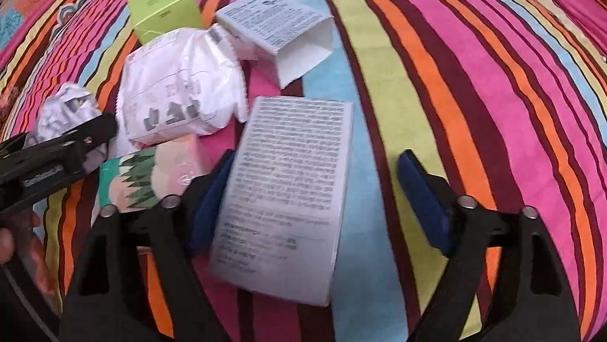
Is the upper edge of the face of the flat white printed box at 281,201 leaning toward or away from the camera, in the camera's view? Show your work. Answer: Normal (right, down, forward): x=-0.07, y=-0.31, z=-0.95
Result: Away from the camera
